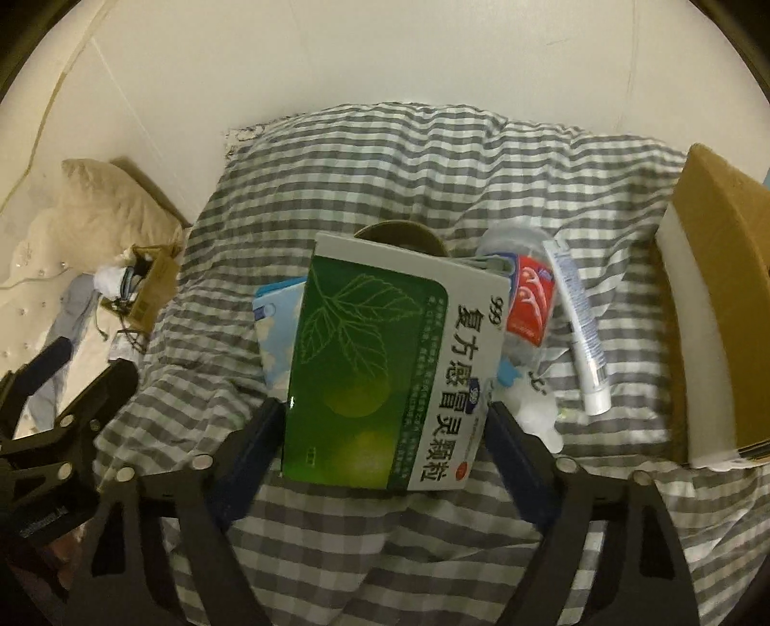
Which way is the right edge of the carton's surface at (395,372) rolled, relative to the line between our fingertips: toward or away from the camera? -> Away from the camera
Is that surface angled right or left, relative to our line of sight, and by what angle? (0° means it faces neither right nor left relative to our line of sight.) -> 13° right
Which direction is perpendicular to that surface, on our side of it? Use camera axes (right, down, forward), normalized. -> x=0.18, y=0.02, z=-0.98
